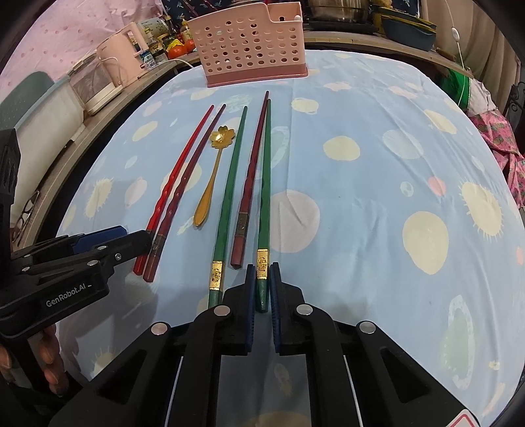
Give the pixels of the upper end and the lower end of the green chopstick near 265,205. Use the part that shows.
269,99 and 261,312
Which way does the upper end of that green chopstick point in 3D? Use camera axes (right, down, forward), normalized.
(0.04, -0.84, 0.54)
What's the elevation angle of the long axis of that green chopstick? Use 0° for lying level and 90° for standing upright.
1 degree.
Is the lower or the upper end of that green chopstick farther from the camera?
The upper end.
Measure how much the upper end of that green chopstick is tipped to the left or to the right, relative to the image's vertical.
To the right by 2 degrees.
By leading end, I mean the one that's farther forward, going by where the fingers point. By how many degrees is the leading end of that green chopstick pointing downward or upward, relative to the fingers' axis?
Upward by 45 degrees.
